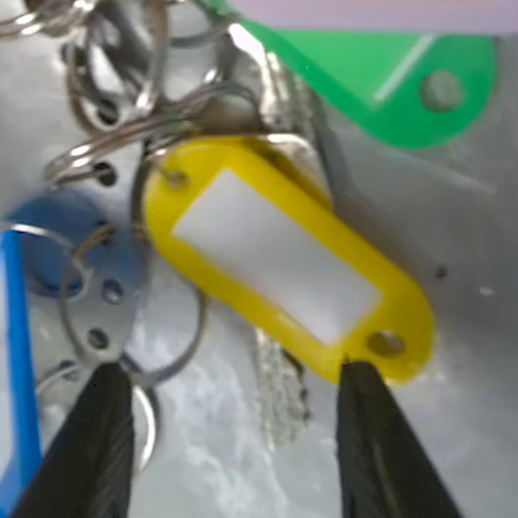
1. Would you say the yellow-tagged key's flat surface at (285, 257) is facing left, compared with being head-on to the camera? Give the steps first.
Normal (right, down, forward): x=-0.16, y=0.51, z=-0.84
Result: yes
